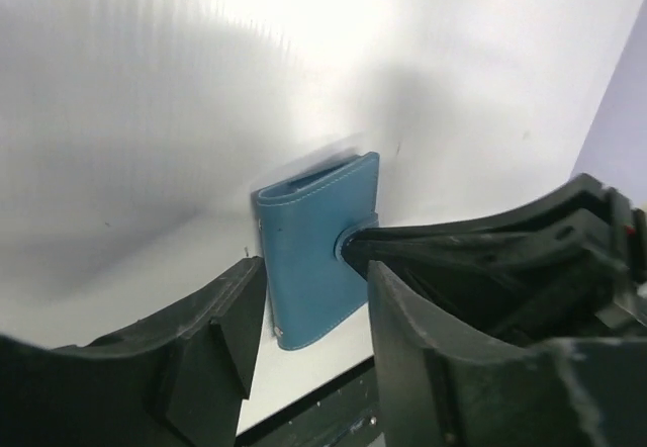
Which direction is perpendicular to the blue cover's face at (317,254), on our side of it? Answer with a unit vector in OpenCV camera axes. [0.64, 0.40, -0.65]
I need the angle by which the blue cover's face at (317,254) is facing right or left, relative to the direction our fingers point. 43 degrees right
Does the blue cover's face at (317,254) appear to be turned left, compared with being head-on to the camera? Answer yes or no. No
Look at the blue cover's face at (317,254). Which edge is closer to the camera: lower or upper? Upper
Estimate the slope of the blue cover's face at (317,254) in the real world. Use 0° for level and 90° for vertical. 3 degrees
